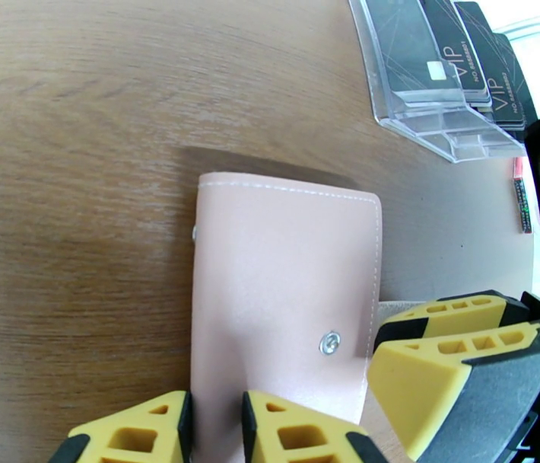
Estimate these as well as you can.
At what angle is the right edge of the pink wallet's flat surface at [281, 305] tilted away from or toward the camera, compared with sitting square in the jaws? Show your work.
Normal (right, down, forward): (0.50, -0.03, -0.87)
Line between the fingertips: (0.99, 0.01, 0.15)
Result: 21° away
